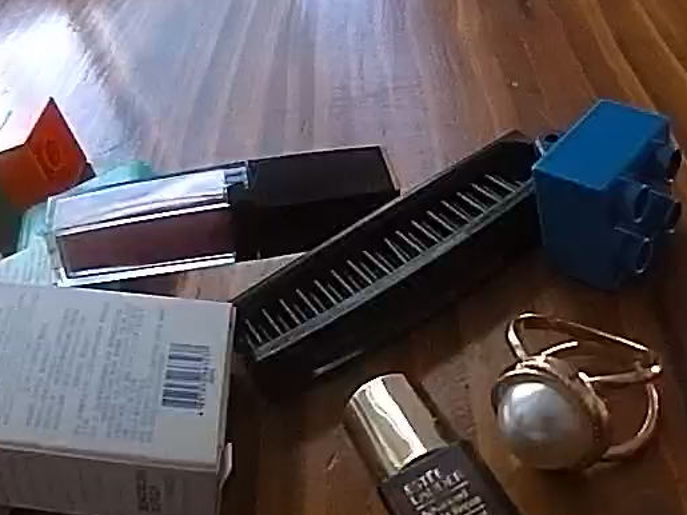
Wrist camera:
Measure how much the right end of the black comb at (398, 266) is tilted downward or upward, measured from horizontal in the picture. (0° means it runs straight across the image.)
upward by 33 deg
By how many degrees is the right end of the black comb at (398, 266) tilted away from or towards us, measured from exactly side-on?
away from us by 17 deg
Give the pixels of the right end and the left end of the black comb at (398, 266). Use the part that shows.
(551, 167) and (246, 368)
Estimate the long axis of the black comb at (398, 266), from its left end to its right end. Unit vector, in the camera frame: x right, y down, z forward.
(0.82, -0.53, 0.23)
